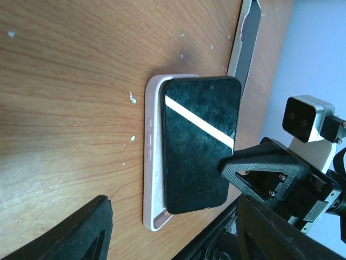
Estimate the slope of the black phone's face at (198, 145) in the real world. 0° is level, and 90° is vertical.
37°
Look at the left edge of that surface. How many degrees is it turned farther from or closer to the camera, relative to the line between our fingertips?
20° closer
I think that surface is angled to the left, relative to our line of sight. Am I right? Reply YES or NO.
NO
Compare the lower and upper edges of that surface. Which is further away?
lower
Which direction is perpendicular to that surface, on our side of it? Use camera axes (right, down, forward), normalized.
(0.34, 0.37, -0.86)
